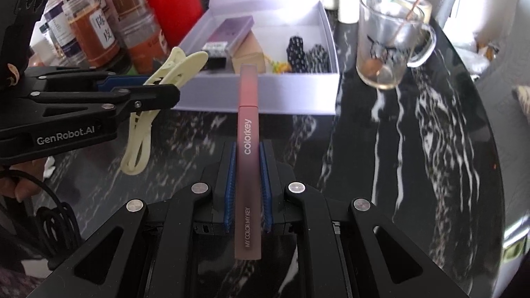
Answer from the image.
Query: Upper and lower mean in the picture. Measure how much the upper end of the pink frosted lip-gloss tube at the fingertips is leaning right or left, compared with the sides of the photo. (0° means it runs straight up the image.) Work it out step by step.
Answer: Ends: upper 248,64; lower 248,259
Result: 0 degrees
